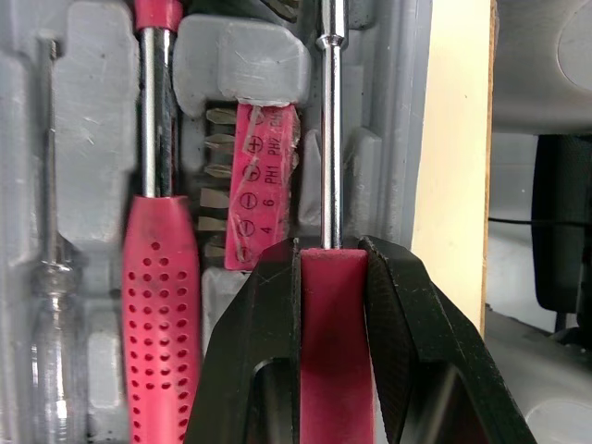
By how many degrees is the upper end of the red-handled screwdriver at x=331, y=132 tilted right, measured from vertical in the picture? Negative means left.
0

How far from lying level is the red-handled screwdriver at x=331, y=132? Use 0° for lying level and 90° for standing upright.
4°.

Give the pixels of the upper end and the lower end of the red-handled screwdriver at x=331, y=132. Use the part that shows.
x=331, y=0 and x=332, y=248

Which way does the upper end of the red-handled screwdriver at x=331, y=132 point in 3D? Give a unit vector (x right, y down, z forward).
(-0.01, -1.00, -0.03)

